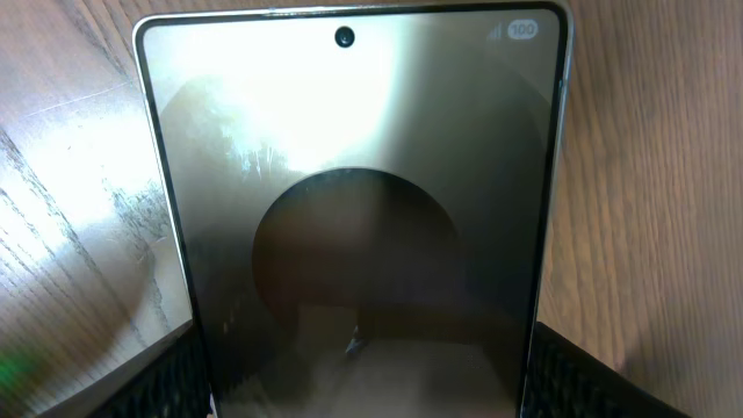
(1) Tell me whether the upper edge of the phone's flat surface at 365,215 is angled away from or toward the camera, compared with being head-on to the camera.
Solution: toward the camera
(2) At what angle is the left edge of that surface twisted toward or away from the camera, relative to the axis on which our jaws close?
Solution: 2 degrees away from the camera
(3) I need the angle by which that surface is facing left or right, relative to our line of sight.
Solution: 3 degrees left
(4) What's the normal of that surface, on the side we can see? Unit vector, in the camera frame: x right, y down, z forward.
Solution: x=-0.04, y=0.32, z=-0.95
